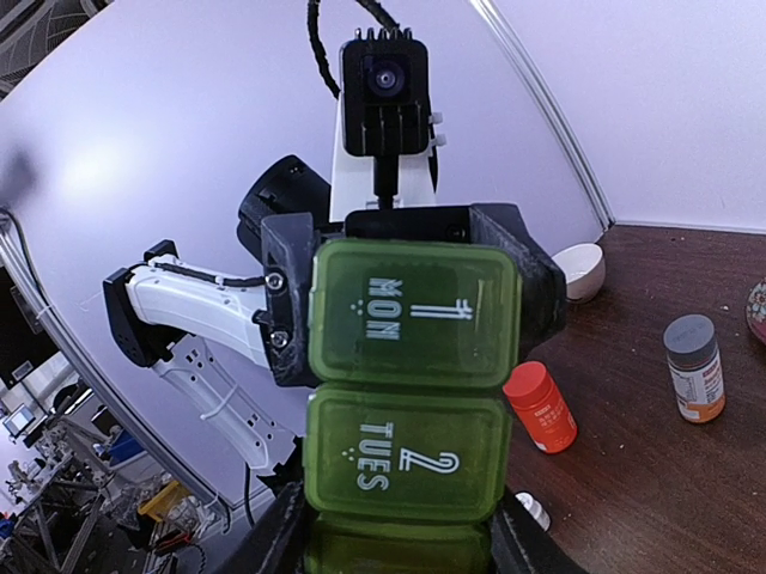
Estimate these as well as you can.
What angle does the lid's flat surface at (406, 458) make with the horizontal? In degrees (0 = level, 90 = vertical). 69°
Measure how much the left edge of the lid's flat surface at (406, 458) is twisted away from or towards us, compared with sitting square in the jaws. 2° away from us
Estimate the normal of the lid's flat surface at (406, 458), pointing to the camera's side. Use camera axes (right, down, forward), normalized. [-0.06, -0.07, -1.00]
